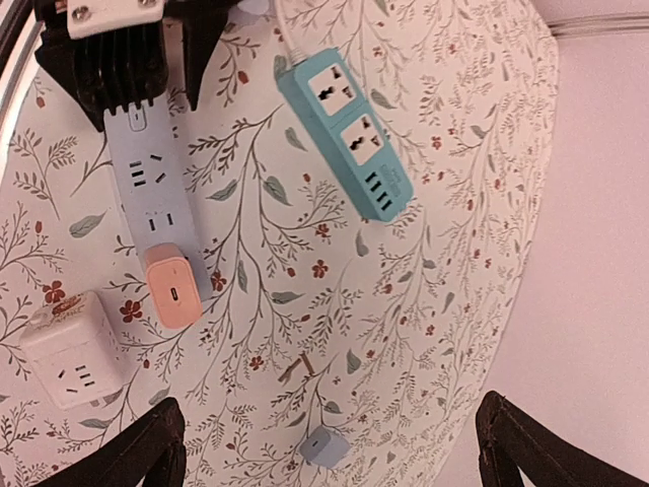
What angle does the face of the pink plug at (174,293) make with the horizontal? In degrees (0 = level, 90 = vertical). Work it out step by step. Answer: Normal (right, down, forward): (0.48, 0.19, -0.86)
Up: (0.52, 0.19, -0.83)
Result: 3 degrees
